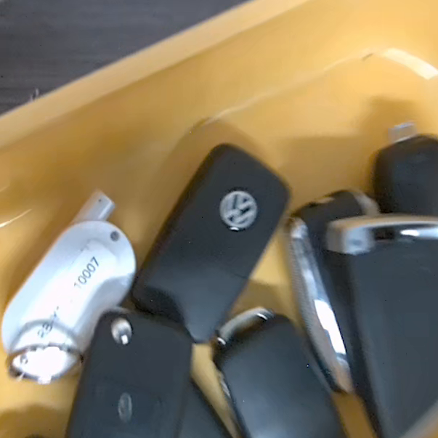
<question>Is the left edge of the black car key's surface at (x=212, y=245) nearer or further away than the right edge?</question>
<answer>nearer</answer>
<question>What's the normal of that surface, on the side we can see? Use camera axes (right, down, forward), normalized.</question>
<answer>(0.28, -0.02, -0.96)</answer>
